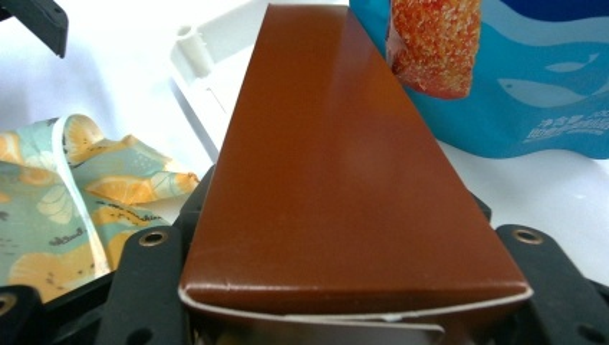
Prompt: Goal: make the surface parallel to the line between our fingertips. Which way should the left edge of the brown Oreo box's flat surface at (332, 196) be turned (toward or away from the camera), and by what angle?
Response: Turn it away from the camera by 2 deg

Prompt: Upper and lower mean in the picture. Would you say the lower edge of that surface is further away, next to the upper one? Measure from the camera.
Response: No

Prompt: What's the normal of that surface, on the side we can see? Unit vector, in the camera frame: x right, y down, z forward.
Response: [0.05, -0.73, -0.68]

